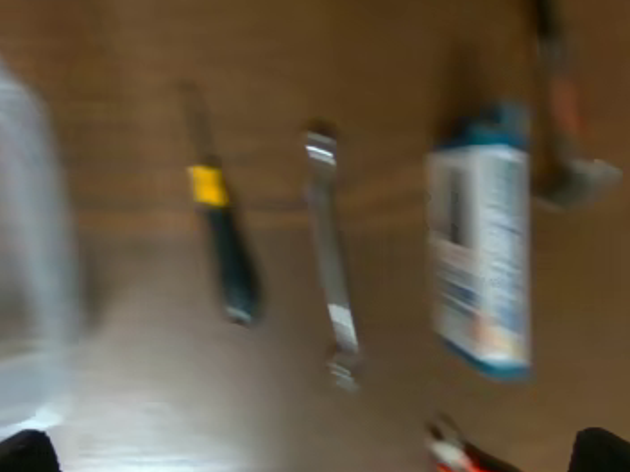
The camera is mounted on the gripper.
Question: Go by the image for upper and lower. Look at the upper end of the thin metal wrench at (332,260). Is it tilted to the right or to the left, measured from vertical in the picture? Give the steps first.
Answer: Ends: upper (313,129); lower (351,390)
Result: Left.

